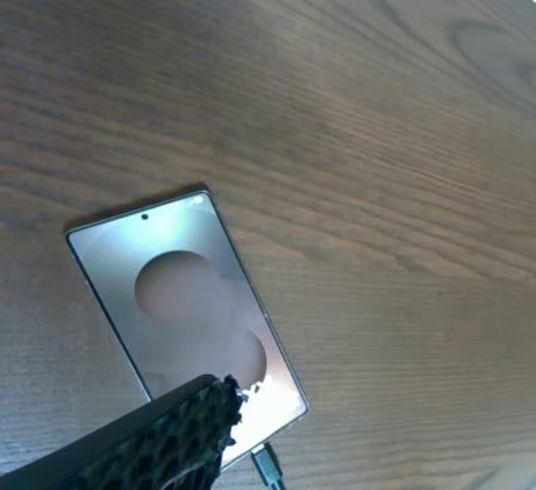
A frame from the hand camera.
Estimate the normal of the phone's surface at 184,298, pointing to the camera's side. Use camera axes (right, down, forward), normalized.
[0.28, -0.09, -0.95]
